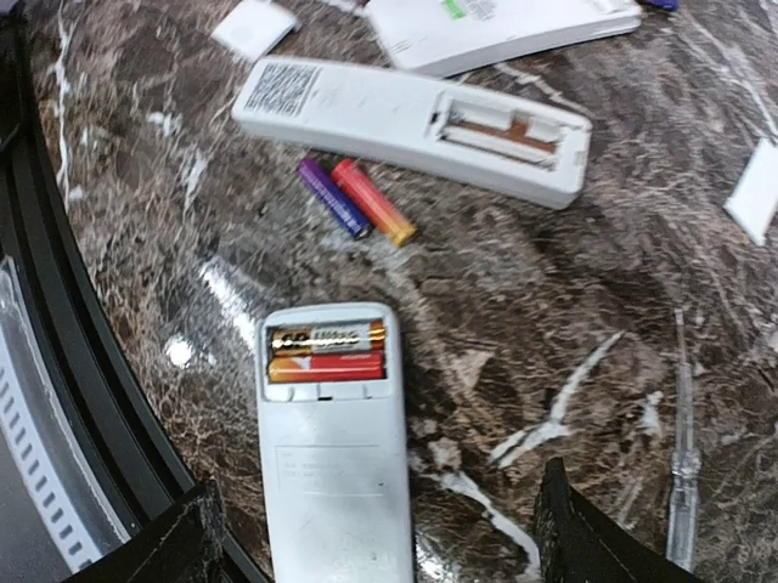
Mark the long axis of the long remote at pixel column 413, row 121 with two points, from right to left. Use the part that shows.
column 586, row 174 and column 235, row 89
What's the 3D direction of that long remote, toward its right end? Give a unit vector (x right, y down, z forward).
(0.95, 0.30, -0.11)
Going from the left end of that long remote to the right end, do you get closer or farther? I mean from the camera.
closer
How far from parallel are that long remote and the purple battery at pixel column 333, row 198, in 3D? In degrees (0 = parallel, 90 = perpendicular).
33 degrees
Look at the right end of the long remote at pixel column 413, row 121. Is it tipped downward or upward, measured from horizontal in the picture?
down
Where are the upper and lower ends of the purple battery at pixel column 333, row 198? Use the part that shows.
column 301, row 161 and column 365, row 235
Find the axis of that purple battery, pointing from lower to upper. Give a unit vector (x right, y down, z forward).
(-0.62, -0.75, 0.21)
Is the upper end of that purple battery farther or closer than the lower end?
farther
